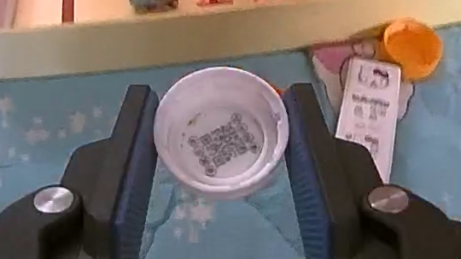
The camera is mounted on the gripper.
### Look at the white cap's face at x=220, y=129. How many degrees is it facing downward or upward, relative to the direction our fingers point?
40° upward

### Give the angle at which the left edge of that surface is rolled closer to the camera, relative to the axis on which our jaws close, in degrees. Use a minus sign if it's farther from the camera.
-1

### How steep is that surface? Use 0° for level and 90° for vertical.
25°

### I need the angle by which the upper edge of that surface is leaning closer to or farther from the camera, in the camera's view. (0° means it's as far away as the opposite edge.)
6° farther from the camera

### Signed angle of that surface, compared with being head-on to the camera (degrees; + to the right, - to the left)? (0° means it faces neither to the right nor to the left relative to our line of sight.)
-1

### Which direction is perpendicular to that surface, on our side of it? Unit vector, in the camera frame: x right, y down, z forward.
[0.00, -0.11, -0.99]

